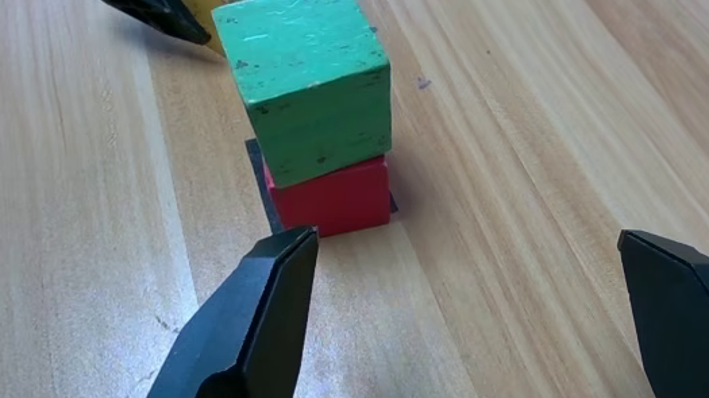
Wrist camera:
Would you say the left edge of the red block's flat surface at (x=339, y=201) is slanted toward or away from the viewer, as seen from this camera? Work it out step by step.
Normal (right, down, forward): [0.21, 0.81, -0.55]
Result: toward the viewer
